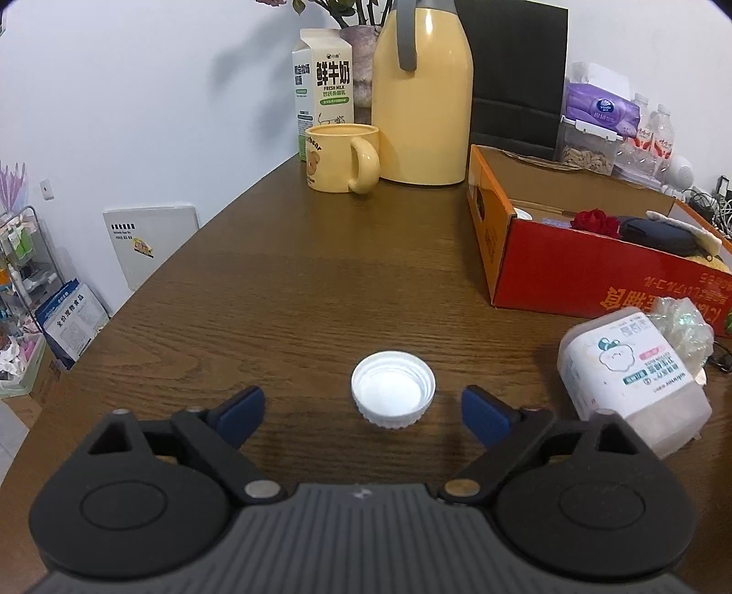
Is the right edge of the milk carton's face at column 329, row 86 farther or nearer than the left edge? Farther.
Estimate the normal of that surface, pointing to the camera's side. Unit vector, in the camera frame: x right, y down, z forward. (0.56, 0.48, -0.68)
